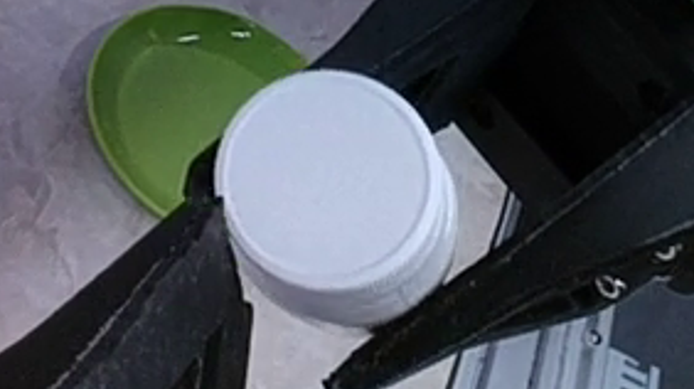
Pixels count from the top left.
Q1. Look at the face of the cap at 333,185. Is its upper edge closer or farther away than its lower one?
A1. Farther away

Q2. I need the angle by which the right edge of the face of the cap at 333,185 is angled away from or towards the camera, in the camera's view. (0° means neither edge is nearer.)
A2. Towards by 3°

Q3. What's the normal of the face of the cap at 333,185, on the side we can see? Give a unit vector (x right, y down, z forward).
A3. (-0.04, -0.28, -0.96)

